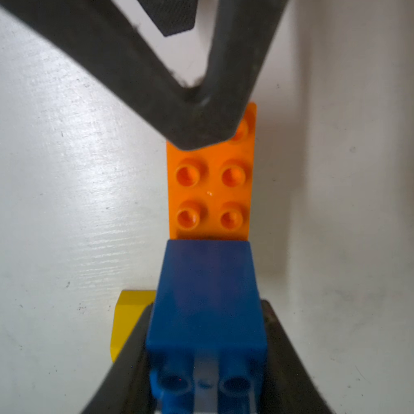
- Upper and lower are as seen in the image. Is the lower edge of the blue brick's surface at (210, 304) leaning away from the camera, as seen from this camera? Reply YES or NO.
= NO
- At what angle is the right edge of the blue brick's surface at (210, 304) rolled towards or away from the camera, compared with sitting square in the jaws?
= 0 degrees
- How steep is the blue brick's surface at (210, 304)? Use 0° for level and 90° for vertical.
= 86 degrees
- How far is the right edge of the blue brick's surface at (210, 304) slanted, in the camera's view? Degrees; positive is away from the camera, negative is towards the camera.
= 2
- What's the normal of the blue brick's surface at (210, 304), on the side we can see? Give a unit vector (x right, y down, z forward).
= [0.02, -0.84, -0.54]
